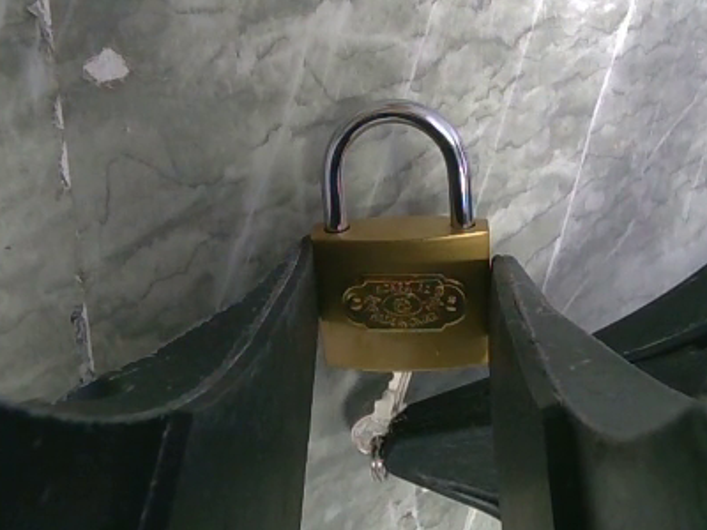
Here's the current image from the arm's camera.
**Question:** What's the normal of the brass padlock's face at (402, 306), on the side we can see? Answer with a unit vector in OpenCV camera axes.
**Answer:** (-0.10, 0.42, -0.90)

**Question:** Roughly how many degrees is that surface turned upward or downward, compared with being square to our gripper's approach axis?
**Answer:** upward by 32 deg

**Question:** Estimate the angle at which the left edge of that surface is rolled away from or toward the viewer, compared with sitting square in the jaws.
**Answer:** toward the viewer by 1 deg

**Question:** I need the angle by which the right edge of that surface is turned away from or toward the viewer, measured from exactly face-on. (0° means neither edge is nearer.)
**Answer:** toward the viewer by 2 deg

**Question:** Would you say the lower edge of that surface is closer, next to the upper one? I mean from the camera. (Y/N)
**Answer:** N

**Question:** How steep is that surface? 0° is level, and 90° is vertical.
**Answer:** 41 deg

